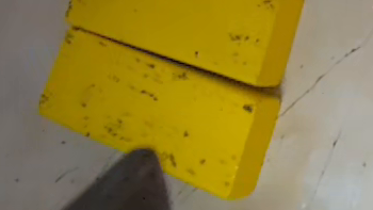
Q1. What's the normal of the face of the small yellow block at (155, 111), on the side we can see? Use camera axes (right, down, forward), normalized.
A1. (-0.61, -0.04, -0.79)

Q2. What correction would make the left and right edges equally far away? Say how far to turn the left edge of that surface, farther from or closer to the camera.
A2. turn it closer to the camera by 39°

